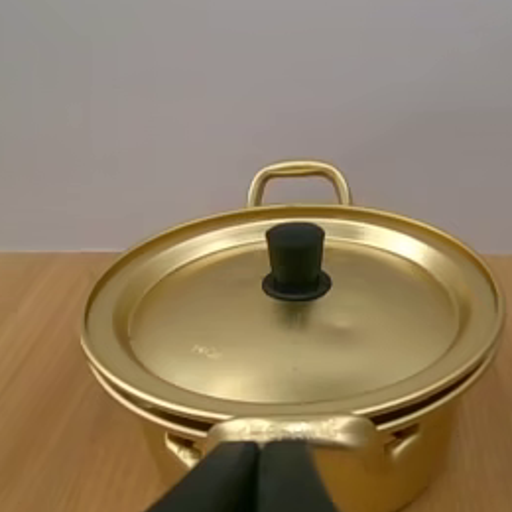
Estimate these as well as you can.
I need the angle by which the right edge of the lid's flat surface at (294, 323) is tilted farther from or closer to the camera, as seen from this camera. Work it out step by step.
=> Normal (right, down, forward): (-0.04, -0.90, -0.43)
Result: closer by 2 degrees
